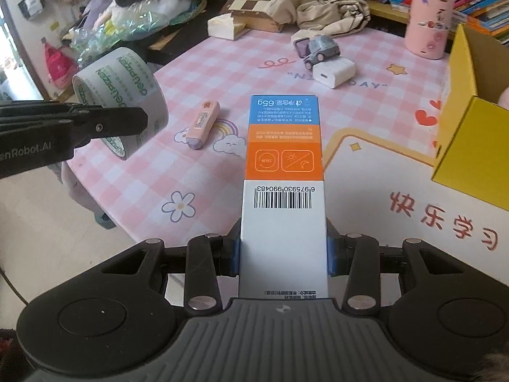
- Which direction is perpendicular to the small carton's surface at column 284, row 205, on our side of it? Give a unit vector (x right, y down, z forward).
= [-0.08, -0.36, -0.93]
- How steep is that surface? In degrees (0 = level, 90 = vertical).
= 13 degrees.
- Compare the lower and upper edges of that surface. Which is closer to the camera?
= Lower.
